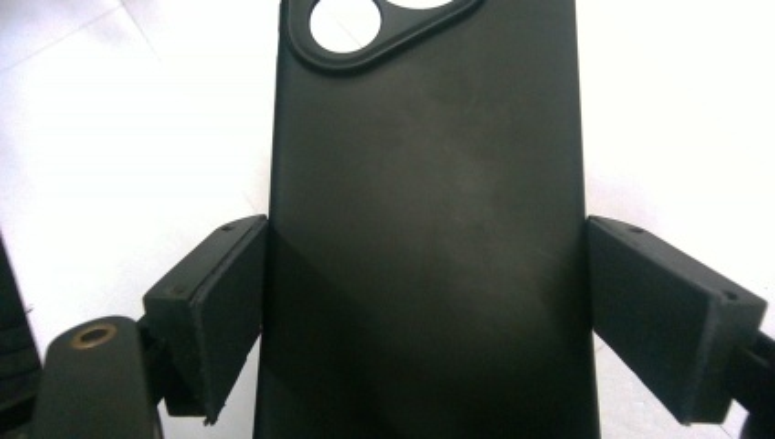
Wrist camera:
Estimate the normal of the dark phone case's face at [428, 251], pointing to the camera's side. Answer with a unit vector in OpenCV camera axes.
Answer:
(-0.01, -0.09, -1.00)
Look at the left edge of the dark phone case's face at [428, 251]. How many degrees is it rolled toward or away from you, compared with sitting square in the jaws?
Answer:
1° away from me
